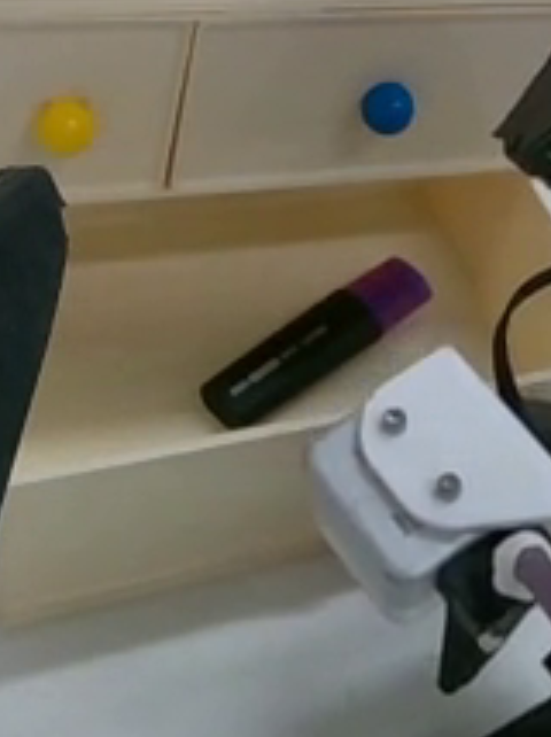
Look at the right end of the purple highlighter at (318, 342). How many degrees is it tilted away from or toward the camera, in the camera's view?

Away from the camera by 27°.

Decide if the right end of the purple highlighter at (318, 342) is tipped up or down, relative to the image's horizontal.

Up.

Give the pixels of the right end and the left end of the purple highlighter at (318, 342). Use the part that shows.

(419, 270) and (213, 418)

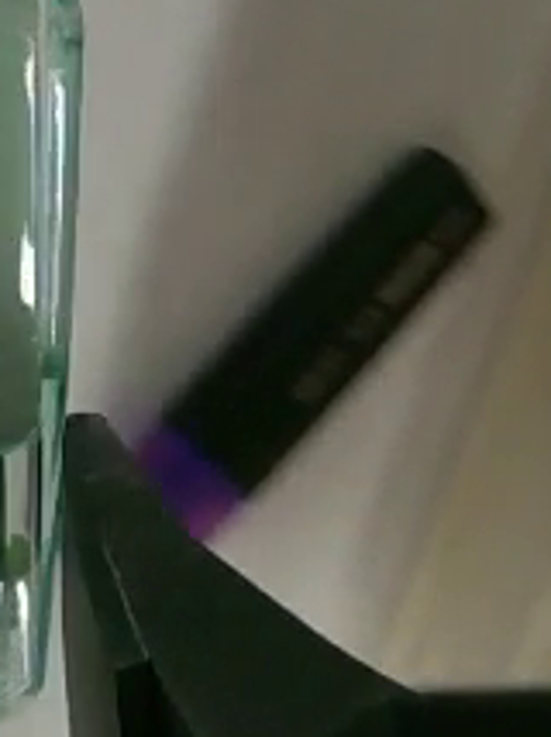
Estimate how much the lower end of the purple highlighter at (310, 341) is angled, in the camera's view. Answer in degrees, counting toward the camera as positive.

8

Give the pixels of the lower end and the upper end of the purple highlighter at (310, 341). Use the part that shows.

(161, 504) and (464, 172)

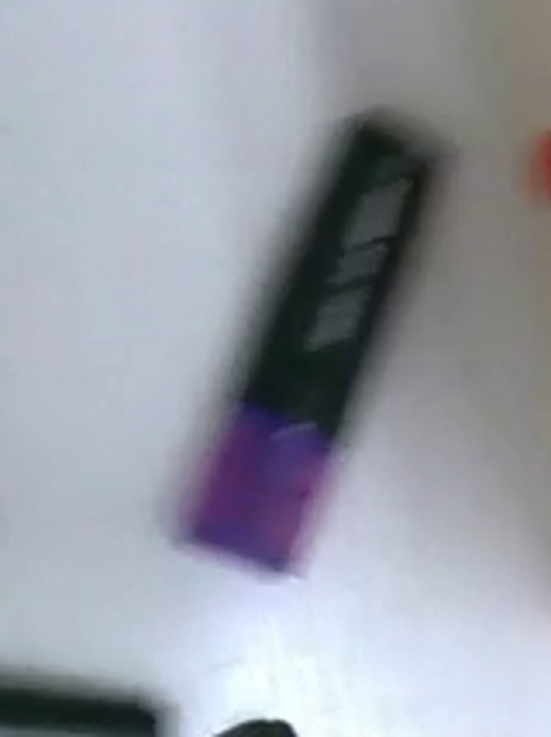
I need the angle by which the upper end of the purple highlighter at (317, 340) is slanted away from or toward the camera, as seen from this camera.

Away from the camera by 11°.

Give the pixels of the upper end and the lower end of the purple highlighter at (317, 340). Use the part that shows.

(402, 122) and (233, 556)

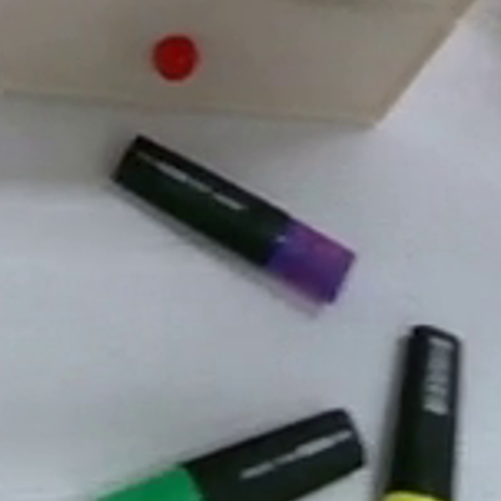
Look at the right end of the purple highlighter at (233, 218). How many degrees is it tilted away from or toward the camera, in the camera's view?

Away from the camera by 2°.

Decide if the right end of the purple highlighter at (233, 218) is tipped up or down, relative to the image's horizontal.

Down.

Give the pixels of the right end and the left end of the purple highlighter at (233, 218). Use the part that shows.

(346, 281) and (122, 155)

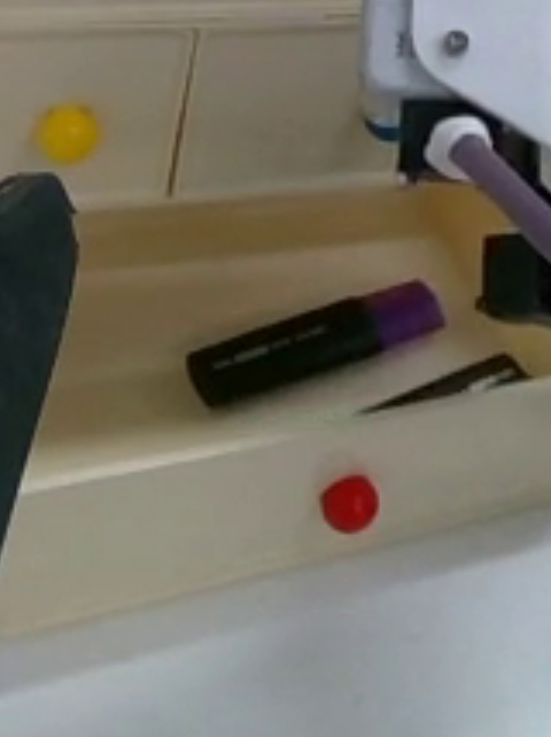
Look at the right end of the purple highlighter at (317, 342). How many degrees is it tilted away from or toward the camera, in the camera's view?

Away from the camera by 23°.

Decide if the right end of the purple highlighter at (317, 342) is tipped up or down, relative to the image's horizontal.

Up.

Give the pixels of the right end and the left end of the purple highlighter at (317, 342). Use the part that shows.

(439, 301) and (192, 384)

